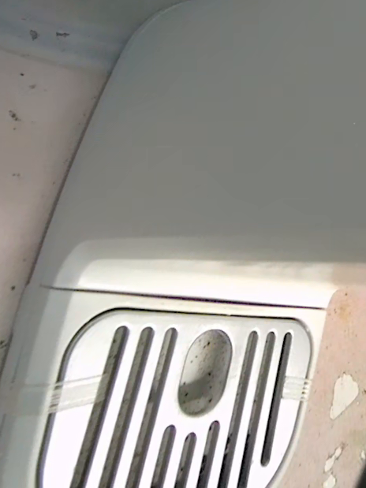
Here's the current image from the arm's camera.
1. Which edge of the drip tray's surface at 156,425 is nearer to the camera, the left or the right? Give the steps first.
Normal (right, down, forward): x=0.44, y=0.08, z=-0.89
Result: Left.
